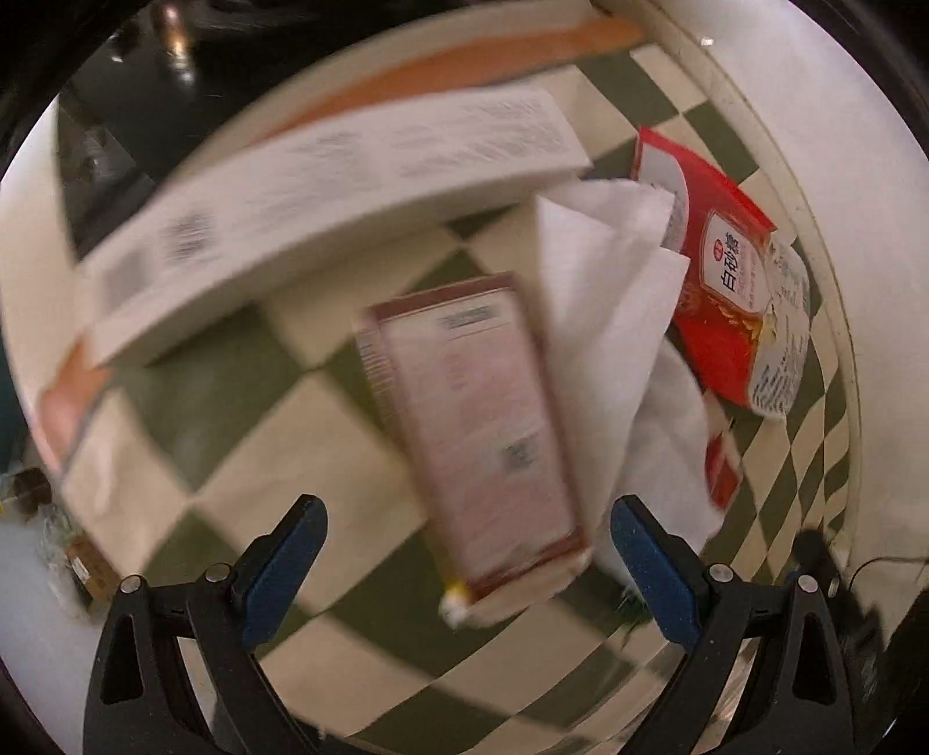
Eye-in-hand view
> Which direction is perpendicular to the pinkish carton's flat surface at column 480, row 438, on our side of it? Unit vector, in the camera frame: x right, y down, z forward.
[0.25, 0.02, -0.97]
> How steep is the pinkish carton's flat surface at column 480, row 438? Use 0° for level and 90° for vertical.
2°
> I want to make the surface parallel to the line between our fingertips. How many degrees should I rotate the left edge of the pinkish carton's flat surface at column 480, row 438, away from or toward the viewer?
Turn it 14° away from the viewer
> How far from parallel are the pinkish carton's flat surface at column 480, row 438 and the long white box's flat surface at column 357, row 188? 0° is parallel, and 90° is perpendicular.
0°
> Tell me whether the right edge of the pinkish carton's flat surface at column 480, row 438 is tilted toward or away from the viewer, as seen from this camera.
Away
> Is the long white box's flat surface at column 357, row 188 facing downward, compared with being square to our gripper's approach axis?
No
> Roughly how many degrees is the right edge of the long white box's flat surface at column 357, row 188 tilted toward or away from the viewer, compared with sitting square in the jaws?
14° away
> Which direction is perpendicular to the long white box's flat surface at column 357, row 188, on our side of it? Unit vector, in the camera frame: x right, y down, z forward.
[0.25, 0.03, -0.97]
